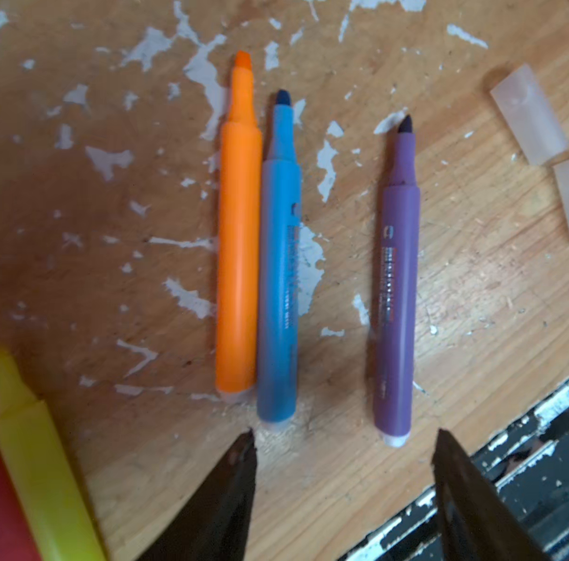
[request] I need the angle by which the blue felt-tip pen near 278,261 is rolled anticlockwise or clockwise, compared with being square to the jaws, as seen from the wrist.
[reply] 2° clockwise
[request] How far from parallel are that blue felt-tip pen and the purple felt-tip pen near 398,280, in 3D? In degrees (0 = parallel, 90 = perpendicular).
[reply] 1°
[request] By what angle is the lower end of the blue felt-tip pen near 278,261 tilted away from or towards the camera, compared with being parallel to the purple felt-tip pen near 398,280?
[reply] 1° towards
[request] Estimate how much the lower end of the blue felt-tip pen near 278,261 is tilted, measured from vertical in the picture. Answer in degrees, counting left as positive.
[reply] 1
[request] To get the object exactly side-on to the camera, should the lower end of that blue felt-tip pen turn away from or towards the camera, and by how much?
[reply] turn it 2° towards the camera
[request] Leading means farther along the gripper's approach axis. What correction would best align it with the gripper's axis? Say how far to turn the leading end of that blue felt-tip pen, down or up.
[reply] turn it 66° down
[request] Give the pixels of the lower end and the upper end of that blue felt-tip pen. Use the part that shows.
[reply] 275,430 and 282,89
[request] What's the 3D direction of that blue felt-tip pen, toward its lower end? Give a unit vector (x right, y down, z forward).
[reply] (-0.02, 1.00, 0.08)
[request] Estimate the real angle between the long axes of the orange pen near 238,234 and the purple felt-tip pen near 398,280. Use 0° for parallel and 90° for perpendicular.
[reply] 1°
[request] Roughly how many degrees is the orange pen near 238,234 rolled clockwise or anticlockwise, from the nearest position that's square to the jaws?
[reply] 3° clockwise
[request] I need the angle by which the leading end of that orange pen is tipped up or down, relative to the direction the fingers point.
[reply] 66° up
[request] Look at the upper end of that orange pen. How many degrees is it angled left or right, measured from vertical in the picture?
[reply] 1° right
